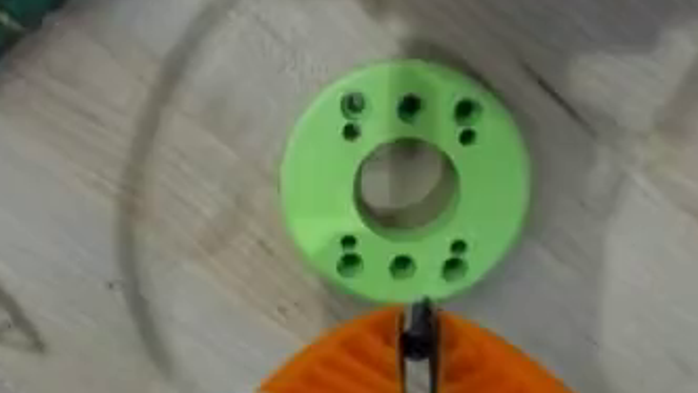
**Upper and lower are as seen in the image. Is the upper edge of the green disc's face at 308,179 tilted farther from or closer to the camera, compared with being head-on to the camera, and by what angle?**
closer to the camera by 12°

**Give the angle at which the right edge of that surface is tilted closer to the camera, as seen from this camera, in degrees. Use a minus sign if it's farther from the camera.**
5

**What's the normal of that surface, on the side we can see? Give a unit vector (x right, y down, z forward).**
(-0.03, 0.23, -0.97)

